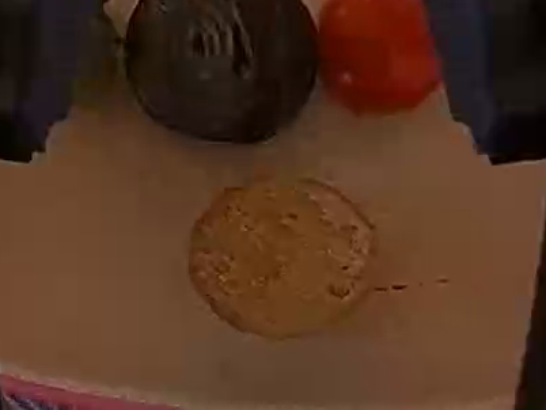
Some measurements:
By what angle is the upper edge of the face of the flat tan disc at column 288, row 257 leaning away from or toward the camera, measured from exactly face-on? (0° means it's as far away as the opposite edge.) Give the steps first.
Normal (right, down, forward): (0.04, -0.06, -1.00)
Result: 0 degrees
